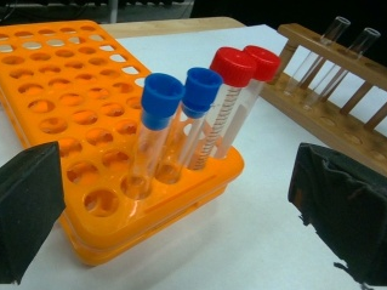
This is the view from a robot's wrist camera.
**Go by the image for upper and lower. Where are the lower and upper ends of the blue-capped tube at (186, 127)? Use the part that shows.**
(165, 183) and (209, 69)

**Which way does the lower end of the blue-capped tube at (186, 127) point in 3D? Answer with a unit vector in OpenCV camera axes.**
x=-0.29, y=0.66, z=0.70

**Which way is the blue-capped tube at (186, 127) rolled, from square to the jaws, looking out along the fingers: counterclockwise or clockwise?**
clockwise

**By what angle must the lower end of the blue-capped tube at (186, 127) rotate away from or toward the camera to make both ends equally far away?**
turn it toward the camera by 44 degrees

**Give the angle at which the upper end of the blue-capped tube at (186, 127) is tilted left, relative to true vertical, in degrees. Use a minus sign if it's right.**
-1

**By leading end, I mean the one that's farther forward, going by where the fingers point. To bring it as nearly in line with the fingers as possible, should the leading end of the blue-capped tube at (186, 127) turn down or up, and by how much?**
turn it up by 59 degrees

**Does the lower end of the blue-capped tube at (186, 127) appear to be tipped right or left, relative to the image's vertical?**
left

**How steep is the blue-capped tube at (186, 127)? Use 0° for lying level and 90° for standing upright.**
87 degrees

